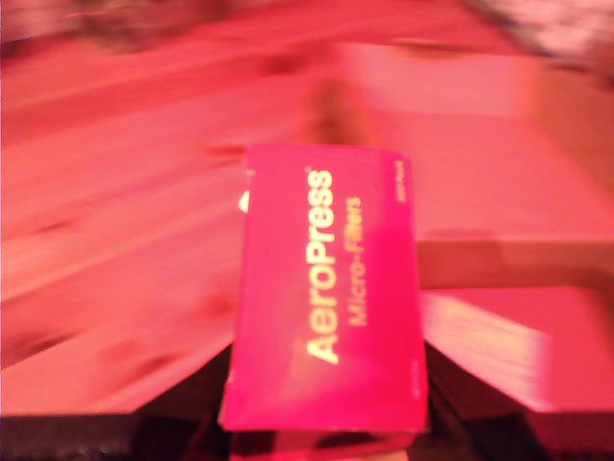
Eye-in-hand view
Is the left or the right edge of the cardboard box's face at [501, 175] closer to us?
the left edge
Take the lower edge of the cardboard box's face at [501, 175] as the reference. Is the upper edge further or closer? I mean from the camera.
further
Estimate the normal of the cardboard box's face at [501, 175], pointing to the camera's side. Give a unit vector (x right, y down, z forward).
[0.11, -0.64, -0.76]
